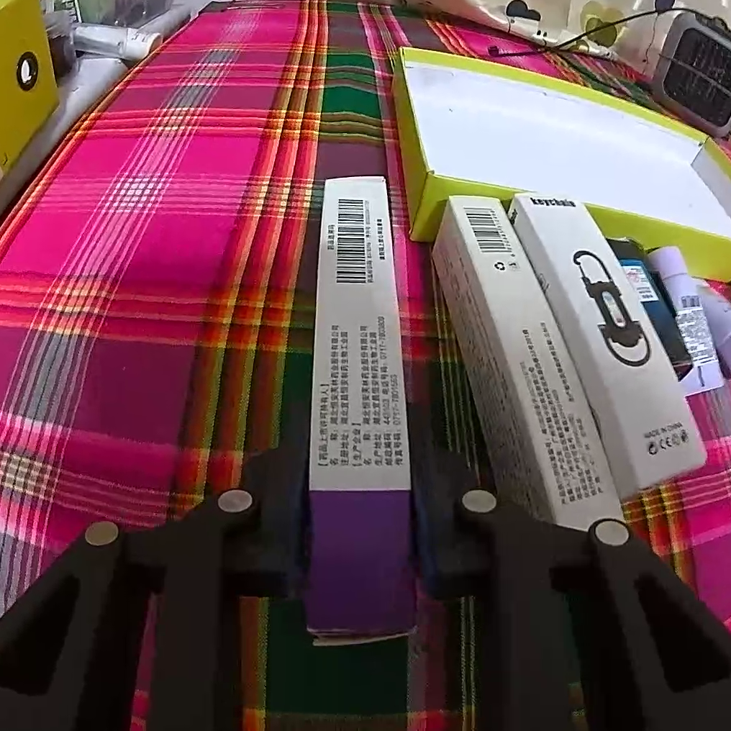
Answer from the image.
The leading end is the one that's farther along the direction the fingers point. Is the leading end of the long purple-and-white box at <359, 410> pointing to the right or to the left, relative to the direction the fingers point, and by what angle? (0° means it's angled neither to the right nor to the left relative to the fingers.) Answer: left by 1 deg
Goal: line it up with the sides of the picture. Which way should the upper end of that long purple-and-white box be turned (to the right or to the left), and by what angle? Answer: turn it right by 1 deg
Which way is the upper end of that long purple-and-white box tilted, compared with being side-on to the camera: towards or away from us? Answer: away
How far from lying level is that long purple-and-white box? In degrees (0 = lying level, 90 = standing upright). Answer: 3 deg
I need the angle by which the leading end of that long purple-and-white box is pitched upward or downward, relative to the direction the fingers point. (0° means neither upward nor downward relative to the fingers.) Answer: up by 34 deg
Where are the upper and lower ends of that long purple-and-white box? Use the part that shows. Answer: <354, 175> and <363, 642>
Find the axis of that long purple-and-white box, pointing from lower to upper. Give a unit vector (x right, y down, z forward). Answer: (-0.03, -0.84, 0.54)
